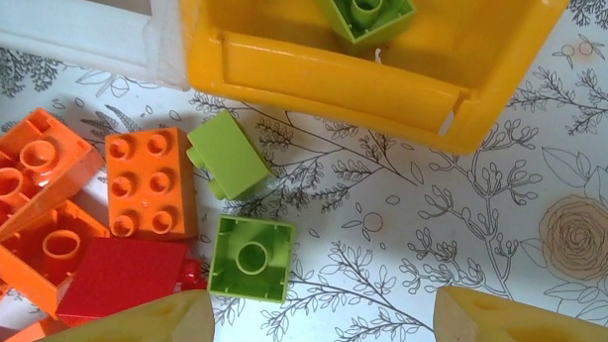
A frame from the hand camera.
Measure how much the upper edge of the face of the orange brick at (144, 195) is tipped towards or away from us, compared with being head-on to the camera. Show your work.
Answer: Normal (right, down, forward): (-0.04, -0.11, -0.99)
Result: Away from us by 3°.
